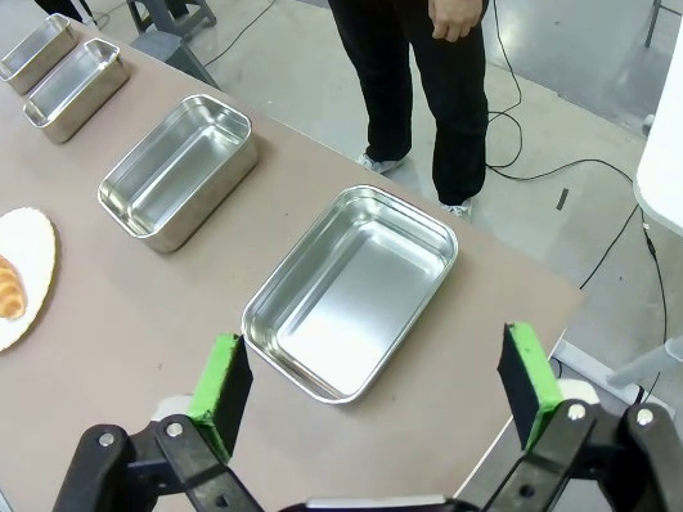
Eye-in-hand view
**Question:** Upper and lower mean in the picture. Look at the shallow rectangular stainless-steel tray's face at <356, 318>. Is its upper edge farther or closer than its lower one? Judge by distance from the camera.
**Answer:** Farther

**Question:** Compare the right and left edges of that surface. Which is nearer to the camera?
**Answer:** Right

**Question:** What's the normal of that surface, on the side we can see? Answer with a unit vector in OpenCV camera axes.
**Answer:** x=-0.18, y=-0.42, z=-0.89

